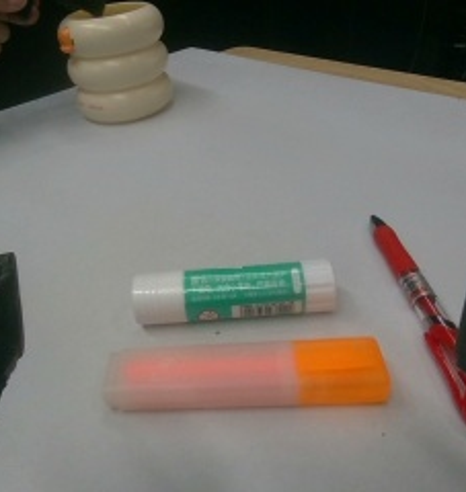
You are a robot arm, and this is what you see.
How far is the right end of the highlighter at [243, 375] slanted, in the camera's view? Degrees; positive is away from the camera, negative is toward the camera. -2
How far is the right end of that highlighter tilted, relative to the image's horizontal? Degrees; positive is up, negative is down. 2
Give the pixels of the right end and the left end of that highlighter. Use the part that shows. [387, 369] and [105, 381]
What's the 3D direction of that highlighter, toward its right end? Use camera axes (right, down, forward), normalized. (1.00, -0.08, -0.03)
